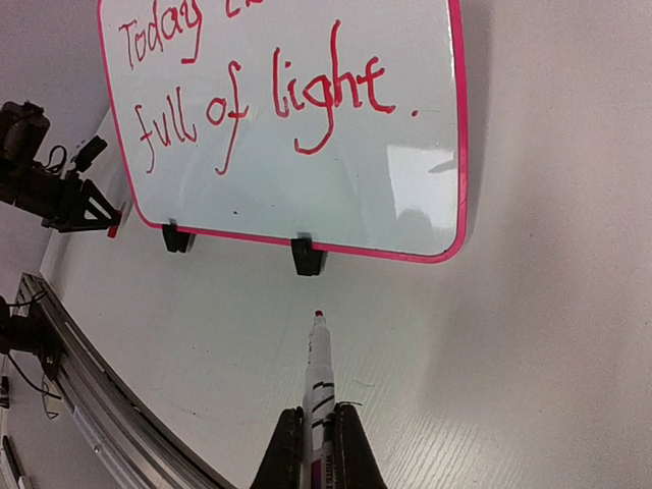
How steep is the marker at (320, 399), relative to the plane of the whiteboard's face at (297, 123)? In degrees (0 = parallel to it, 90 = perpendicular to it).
61°
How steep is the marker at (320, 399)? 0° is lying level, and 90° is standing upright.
46°
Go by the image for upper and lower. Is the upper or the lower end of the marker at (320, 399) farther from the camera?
upper
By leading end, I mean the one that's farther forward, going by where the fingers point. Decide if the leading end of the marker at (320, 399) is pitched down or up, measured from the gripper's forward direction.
down
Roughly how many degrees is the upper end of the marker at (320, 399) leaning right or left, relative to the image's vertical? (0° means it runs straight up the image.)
left by 1°
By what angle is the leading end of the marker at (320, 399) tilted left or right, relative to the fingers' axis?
0°
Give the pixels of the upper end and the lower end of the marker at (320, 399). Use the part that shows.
(318, 311) and (321, 488)
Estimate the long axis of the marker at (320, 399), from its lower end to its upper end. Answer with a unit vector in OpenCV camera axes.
[-0.03, -0.31, 0.95]
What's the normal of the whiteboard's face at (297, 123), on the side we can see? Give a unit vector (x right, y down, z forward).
[-0.43, 0.45, -0.78]
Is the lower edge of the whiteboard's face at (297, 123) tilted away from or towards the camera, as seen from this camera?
away
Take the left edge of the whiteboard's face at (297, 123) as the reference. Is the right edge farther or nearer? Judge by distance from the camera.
nearer
